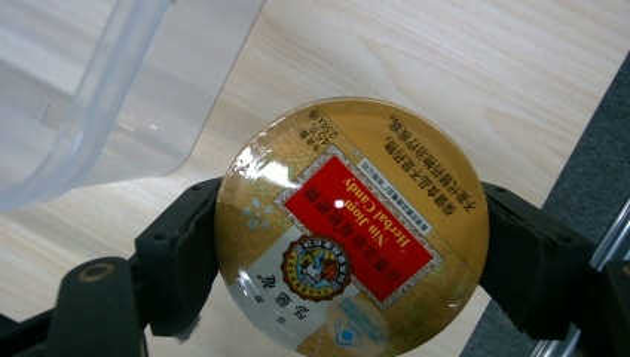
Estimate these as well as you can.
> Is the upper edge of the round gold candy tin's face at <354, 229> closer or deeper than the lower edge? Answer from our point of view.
closer
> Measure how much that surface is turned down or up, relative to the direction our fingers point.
12 deg up
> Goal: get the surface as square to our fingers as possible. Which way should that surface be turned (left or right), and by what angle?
turn it 2 deg right
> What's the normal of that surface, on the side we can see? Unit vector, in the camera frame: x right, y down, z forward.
[-0.03, 0.10, -0.99]
